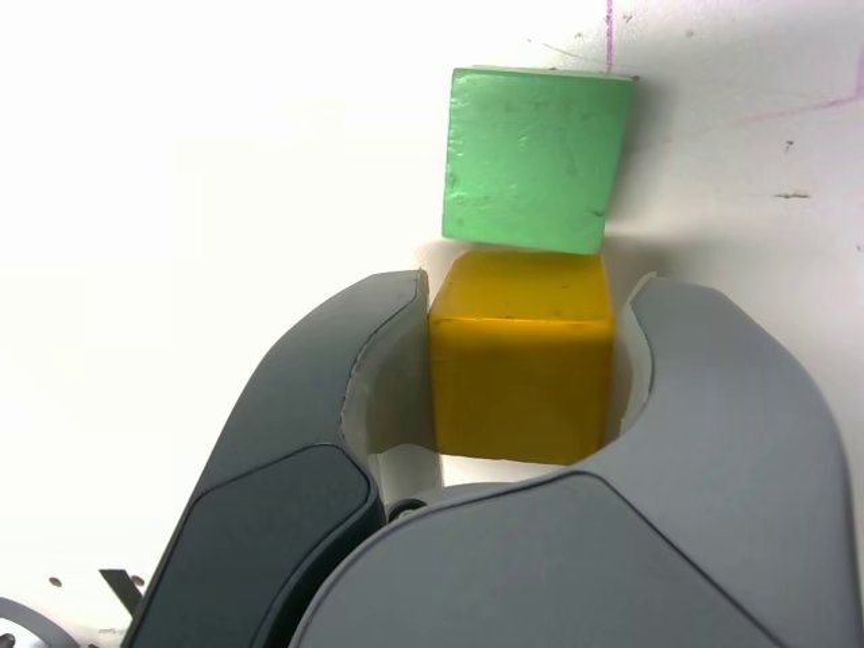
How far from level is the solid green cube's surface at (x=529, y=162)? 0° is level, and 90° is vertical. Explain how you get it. Normal (right, down, forward): x=-0.22, y=0.39, z=-0.90
Up: x=-0.18, y=0.45, z=-0.88
Result: 4 deg.
